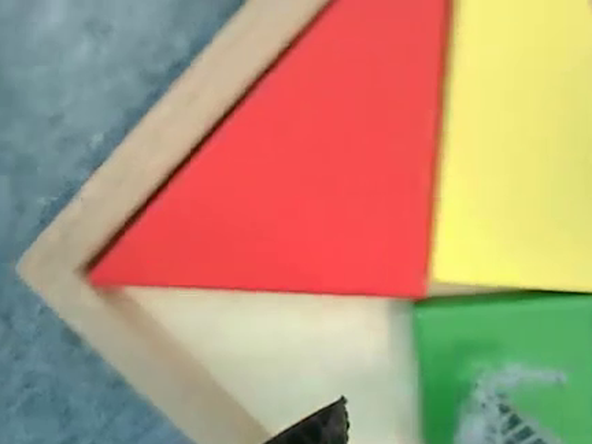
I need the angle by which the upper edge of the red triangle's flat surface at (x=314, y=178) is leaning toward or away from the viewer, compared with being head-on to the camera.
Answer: 6° toward
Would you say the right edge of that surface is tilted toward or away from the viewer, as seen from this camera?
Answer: toward
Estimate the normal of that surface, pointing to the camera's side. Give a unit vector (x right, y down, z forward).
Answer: [-0.21, 0.17, -0.96]
